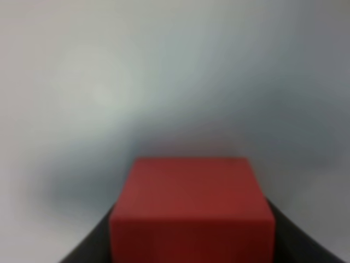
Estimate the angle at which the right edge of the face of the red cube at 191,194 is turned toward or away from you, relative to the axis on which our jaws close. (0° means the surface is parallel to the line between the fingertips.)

0 deg.

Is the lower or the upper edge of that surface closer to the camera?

Lower.

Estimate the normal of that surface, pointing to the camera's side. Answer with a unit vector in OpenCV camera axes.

(-0.01, -0.93, -0.37)

